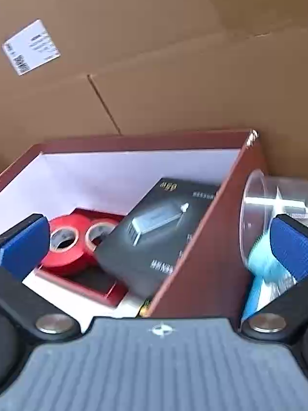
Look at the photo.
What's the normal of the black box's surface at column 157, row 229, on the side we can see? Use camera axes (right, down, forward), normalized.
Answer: x=-0.38, y=-0.72, z=-0.58
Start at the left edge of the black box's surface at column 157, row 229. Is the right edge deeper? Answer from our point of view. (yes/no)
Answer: no
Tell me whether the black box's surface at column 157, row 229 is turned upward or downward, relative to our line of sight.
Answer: up
